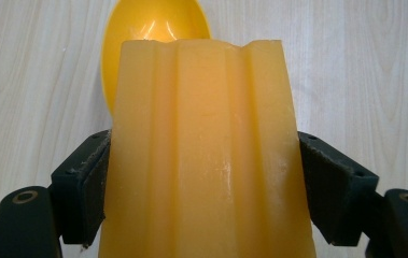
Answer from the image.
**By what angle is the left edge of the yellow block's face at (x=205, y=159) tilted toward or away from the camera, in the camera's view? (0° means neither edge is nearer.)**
6° toward

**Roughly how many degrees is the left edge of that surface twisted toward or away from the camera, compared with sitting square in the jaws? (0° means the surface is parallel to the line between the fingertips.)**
0°

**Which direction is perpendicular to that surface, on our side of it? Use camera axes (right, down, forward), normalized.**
[0.09, -0.24, -0.97]

